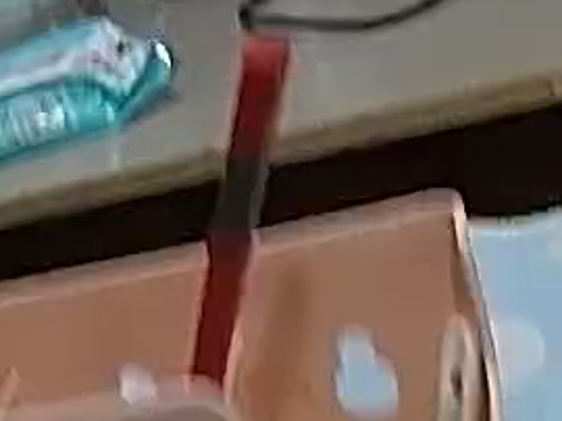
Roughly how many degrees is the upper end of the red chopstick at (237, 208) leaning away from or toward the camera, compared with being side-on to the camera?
Toward by 36 degrees.
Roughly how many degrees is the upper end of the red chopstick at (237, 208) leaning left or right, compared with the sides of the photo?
Right by 11 degrees.
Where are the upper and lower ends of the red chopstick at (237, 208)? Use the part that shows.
(271, 33) and (205, 384)
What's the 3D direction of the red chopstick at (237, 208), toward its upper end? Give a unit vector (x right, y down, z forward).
[0.17, -0.80, -0.58]
